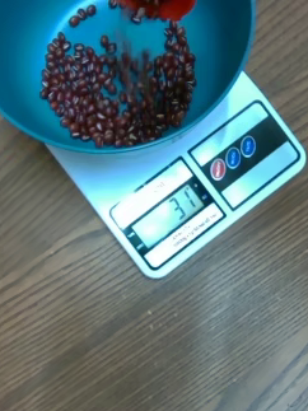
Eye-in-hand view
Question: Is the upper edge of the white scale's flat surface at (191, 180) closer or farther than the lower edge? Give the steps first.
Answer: Normal (right, down, forward): (0.02, -0.10, -1.00)
Result: farther

